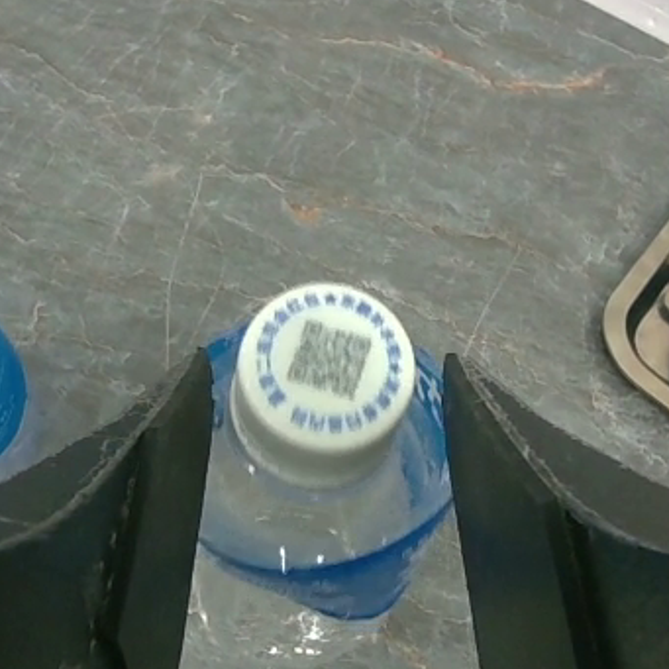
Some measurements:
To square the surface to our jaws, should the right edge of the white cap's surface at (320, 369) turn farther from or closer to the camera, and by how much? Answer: Turn it 6° closer to the camera.
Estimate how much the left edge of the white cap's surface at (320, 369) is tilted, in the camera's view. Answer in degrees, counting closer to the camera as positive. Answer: 5
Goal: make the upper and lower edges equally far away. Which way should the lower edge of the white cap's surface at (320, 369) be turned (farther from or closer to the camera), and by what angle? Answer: Turn it 16° farther from the camera.
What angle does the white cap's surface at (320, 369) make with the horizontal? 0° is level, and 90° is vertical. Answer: 9°.
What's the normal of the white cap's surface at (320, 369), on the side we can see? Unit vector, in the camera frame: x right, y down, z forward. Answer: (0.10, -0.32, -0.94)
